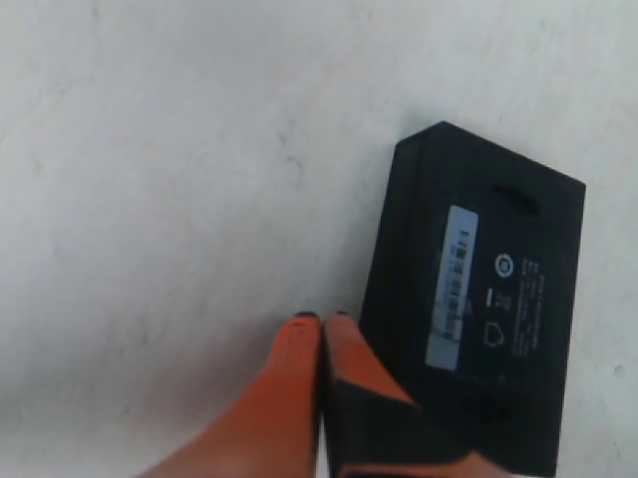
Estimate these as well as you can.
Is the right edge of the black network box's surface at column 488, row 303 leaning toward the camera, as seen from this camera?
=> no
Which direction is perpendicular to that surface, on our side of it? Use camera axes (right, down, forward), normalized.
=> x=0.40, y=-0.09, z=-0.91
